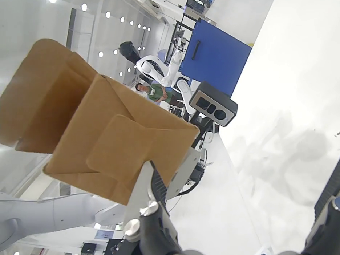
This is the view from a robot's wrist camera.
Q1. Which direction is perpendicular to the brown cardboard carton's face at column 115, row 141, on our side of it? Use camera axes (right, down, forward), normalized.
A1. [0.03, 0.03, -1.00]

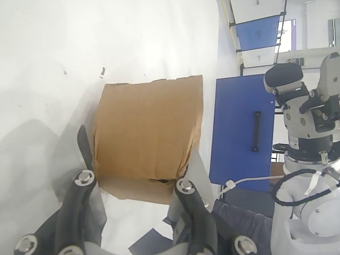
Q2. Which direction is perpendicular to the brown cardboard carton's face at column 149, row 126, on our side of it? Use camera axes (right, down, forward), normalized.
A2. [-0.01, -0.47, -0.88]

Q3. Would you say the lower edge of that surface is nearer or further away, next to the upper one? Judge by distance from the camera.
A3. nearer

